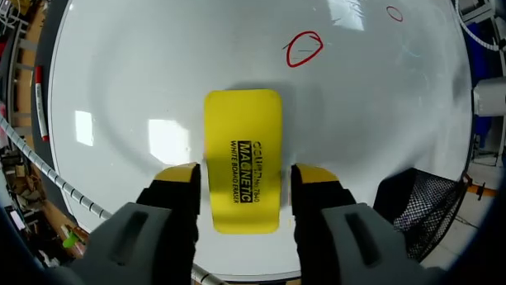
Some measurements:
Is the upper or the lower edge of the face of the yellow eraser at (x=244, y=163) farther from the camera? the lower edge
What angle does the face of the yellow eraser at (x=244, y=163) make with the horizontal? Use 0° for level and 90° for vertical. 3°
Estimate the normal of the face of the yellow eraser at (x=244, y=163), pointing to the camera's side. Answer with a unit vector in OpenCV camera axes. x=0.03, y=0.16, z=-0.99
